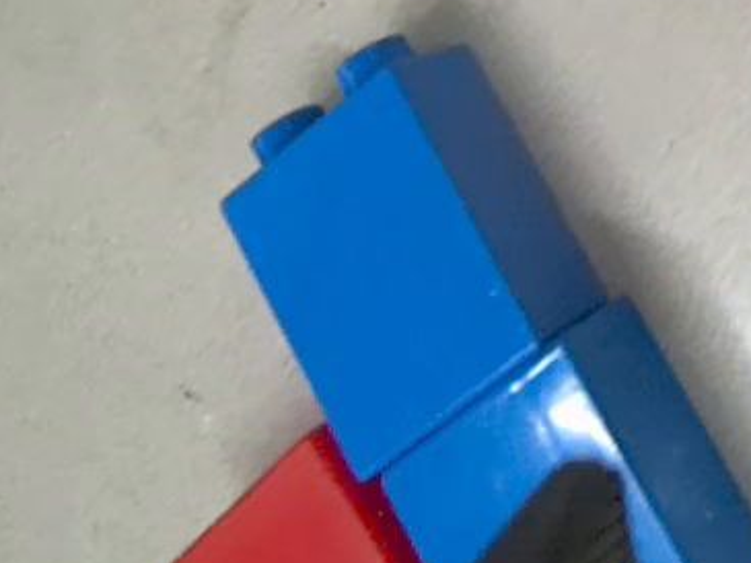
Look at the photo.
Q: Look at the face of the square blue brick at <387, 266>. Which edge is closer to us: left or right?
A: the right edge
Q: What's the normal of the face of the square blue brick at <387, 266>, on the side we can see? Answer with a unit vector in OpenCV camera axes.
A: [-0.61, 0.25, -0.75]
